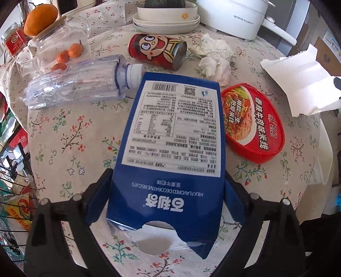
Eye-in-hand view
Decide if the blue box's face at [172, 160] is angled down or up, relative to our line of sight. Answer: Up
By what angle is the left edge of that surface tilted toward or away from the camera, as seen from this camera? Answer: Toward the camera by 3°
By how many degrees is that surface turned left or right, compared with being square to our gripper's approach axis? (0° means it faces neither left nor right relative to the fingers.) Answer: Left by 2°
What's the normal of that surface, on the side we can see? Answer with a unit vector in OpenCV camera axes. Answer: (0.03, -0.39, -0.92)
